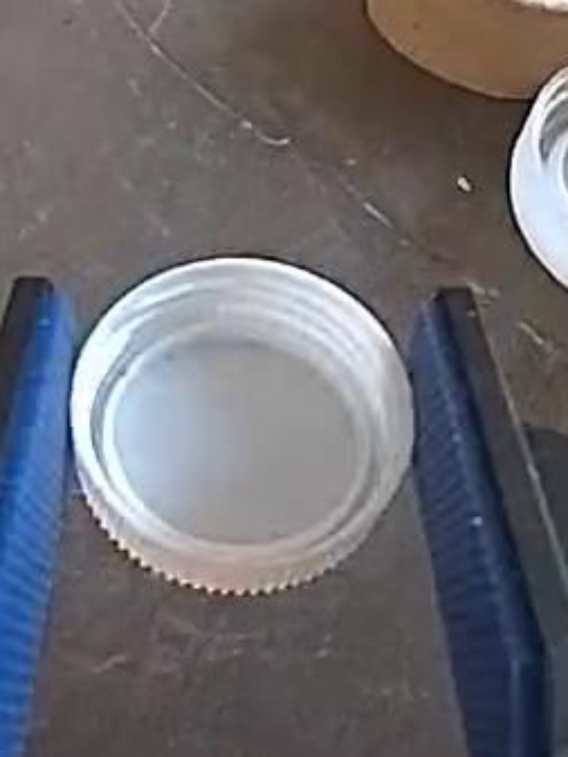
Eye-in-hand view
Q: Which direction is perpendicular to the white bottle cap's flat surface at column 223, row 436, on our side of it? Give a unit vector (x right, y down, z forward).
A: x=0.24, y=-0.19, z=-0.95
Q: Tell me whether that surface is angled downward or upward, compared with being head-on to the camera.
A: upward
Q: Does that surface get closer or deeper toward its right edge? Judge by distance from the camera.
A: deeper
